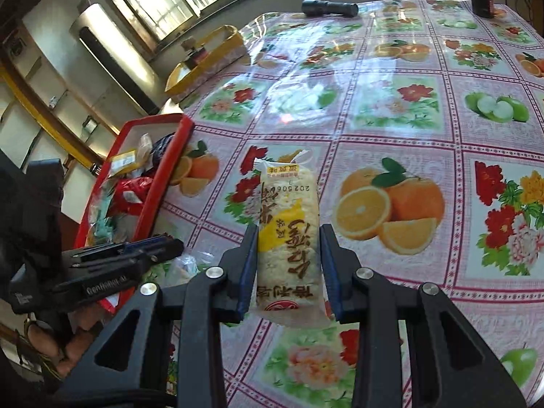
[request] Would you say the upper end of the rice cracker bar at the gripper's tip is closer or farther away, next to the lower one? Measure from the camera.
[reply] farther away
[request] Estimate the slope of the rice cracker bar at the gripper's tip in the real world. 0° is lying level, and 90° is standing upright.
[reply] 3°
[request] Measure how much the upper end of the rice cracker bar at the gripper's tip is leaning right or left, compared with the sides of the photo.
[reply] left by 2°
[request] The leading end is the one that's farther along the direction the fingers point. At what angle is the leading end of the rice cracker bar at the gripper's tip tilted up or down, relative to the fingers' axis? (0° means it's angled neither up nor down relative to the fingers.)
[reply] up by 42°
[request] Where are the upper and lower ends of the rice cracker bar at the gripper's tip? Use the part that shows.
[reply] (286, 160) and (293, 329)
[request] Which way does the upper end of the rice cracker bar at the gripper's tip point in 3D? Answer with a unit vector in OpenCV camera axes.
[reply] [0.00, -0.90, 0.44]
